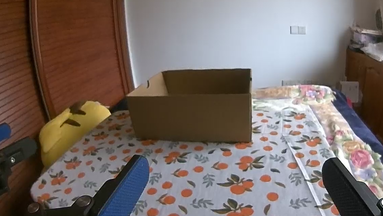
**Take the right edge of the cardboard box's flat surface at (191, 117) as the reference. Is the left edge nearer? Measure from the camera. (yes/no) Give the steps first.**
Normal (right, down, forward): [-0.25, 0.45, -0.86]
Result: No

